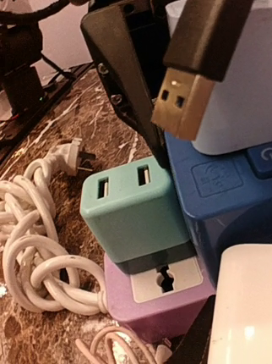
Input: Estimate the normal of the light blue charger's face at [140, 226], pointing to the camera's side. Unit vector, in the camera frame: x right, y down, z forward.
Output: x=0.02, y=0.58, z=-0.81
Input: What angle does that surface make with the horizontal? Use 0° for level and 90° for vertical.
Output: 88°.
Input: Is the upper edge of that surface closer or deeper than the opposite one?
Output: Closer.
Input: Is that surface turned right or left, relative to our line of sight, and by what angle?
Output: Right by 4°.
